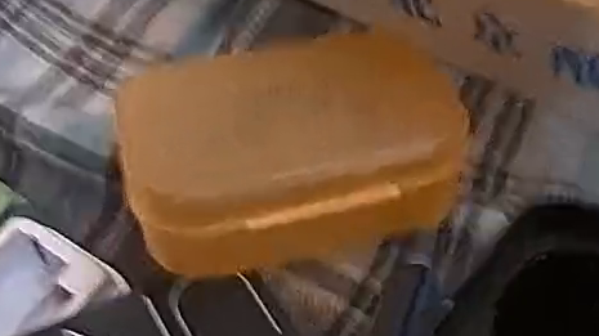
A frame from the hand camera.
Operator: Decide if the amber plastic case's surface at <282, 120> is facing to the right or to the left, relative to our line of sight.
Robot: Left
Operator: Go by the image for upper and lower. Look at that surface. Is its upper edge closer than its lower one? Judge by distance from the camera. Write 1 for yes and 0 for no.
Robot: 0
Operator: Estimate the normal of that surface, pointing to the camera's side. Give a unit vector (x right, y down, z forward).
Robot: x=-0.09, y=-0.67, z=-0.74
